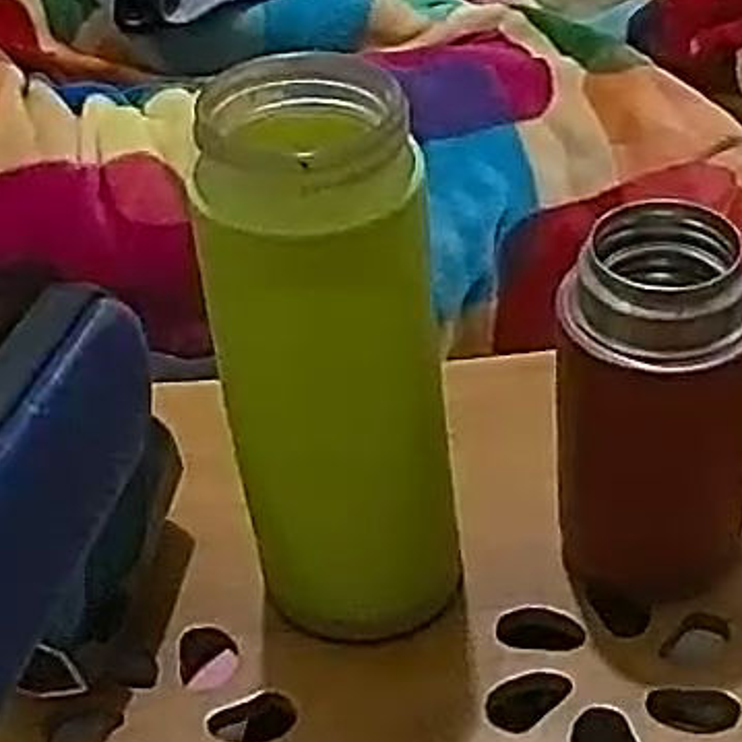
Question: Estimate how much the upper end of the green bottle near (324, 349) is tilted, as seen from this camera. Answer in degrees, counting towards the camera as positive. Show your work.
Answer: Ends: upper (291, 55); lower (372, 639)
Axis, lower to upper (right, down, forward): x=-0.08, y=-0.78, z=-0.63
Result: 40

